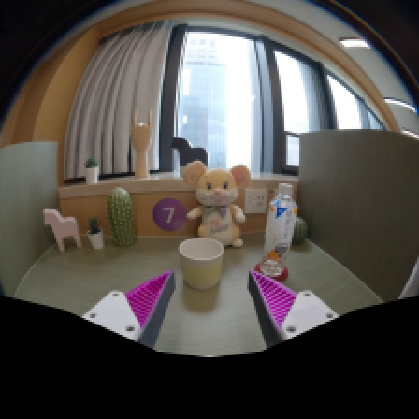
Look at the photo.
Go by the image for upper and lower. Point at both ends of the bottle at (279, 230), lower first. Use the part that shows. (269, 276) and (285, 183)
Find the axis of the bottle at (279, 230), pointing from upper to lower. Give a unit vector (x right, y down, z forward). [-0.04, 0.97, 0.22]
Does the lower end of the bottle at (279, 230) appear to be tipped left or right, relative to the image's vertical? left
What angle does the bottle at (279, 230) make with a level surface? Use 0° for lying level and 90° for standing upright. 86 degrees
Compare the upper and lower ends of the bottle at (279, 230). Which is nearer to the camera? the upper end
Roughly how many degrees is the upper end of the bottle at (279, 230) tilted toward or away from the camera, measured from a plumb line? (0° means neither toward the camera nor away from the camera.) 4 degrees away from the camera
